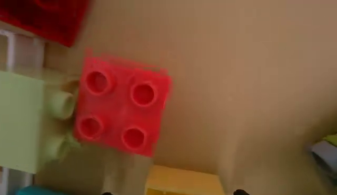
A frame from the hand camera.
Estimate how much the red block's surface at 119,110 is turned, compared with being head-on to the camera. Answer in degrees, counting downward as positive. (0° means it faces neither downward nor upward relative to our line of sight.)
8

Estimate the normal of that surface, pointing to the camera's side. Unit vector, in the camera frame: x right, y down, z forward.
[-0.04, 0.08, -1.00]

